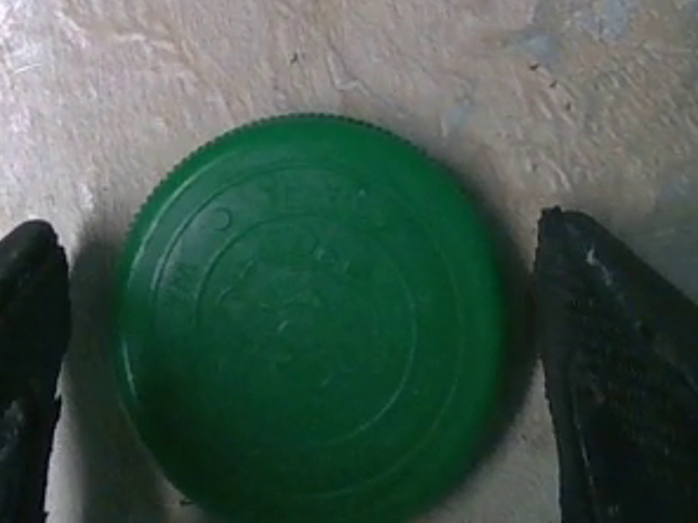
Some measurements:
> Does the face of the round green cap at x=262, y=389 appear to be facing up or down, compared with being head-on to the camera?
Down
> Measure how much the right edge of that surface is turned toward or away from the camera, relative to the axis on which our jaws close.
Toward by 3°
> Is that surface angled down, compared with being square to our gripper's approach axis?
No
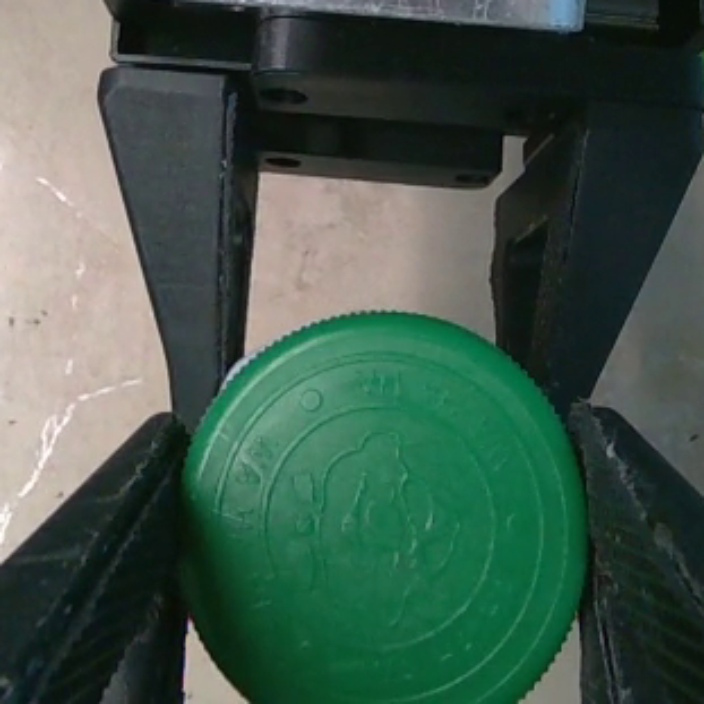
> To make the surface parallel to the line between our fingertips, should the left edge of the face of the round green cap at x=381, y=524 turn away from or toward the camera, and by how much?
Turn it away from the camera by 1°
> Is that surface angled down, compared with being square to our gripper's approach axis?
No
